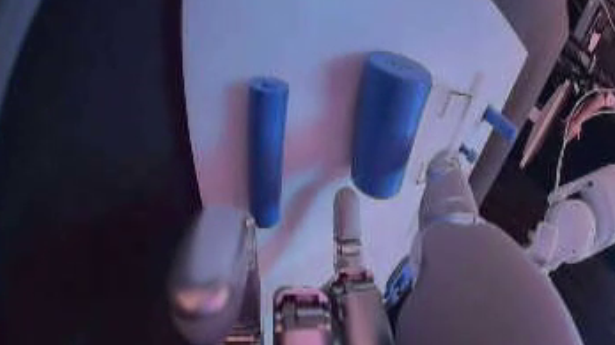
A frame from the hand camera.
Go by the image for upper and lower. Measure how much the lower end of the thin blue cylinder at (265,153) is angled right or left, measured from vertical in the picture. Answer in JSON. {"direction": "left", "degrees": 1}
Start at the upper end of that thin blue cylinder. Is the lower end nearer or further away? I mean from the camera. Further away
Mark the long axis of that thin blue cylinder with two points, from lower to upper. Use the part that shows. (266,227) and (269,78)
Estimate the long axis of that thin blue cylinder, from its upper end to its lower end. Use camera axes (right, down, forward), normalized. x=-0.11, y=0.86, z=0.49
